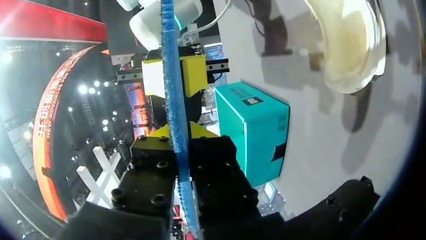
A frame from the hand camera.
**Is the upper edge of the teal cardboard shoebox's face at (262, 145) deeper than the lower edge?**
No

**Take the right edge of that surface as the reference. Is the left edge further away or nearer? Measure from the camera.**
Nearer

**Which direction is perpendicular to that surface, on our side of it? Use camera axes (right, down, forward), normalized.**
[0.21, 0.40, -0.89]

